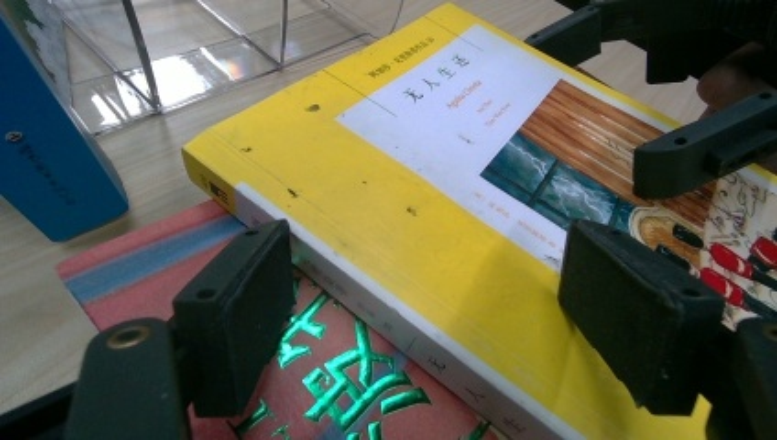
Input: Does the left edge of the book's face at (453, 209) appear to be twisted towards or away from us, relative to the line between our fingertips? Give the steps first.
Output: Normal (right, down, forward): [0.19, -0.58, -0.79]
Line between the fingertips: [1.00, 0.00, 0.00]
Result: Towards.
